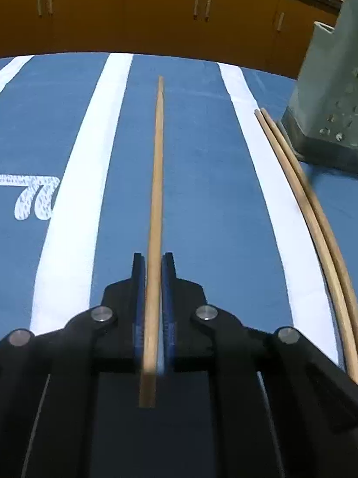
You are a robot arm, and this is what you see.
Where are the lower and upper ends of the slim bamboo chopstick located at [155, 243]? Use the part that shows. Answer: [148, 407] and [160, 76]
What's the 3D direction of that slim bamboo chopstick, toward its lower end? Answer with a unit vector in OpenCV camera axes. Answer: x=0.02, y=0.84, z=-0.54
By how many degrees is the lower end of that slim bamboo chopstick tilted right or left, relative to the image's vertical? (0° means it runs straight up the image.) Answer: left by 2 degrees
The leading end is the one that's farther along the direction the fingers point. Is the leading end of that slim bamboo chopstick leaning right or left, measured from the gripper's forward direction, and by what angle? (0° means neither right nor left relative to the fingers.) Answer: right by 3 degrees
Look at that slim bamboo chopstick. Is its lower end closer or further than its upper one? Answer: closer
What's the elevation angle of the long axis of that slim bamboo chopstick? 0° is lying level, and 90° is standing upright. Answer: 3 degrees
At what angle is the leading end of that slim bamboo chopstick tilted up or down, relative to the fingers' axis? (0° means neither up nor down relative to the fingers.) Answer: up by 33 degrees
